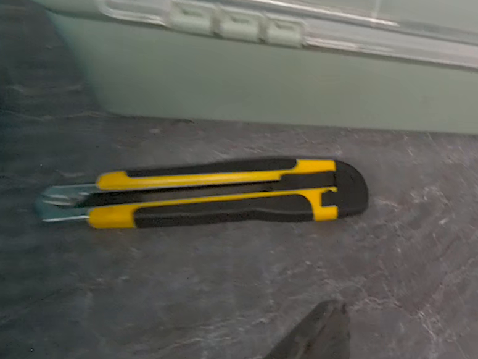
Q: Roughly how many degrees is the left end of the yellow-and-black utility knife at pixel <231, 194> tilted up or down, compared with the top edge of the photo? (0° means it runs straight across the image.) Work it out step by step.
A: Ends: left <35, 207>; right <368, 185>
Result: 4 degrees down.
